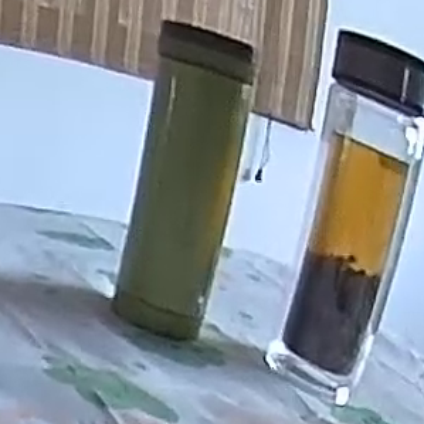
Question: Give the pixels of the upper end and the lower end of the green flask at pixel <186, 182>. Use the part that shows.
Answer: <210, 30> and <153, 334>

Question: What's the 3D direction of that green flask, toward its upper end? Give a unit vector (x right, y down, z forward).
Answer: x=0.27, y=-0.96, z=-0.10

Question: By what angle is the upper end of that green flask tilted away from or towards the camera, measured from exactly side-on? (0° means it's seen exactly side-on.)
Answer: 5 deg towards the camera.

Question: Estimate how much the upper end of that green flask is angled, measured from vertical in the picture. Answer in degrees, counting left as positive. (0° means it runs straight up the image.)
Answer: -11

